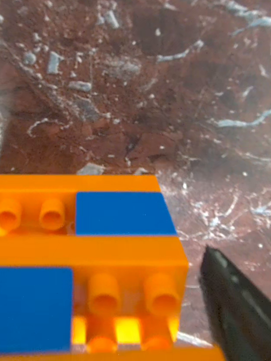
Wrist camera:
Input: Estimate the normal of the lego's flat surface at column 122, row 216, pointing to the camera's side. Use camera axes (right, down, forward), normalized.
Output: (0.16, -0.72, -0.67)
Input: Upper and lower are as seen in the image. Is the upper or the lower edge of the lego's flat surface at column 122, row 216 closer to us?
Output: lower
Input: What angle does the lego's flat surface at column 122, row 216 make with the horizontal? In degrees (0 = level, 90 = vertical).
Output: 82°
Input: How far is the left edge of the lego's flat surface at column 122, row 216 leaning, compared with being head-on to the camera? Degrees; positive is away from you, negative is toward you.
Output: -11
